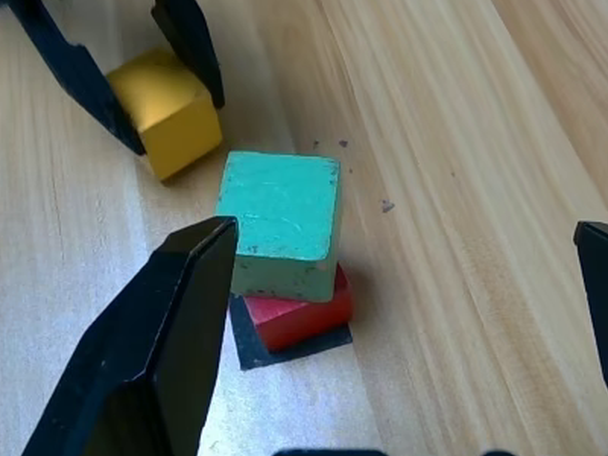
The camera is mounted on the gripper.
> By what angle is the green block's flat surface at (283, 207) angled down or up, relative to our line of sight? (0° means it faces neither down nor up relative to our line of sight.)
29° up.
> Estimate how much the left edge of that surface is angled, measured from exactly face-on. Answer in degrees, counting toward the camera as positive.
-6
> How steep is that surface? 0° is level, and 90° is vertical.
2°.
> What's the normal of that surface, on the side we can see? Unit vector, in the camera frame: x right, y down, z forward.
(-0.06, -0.46, -0.89)
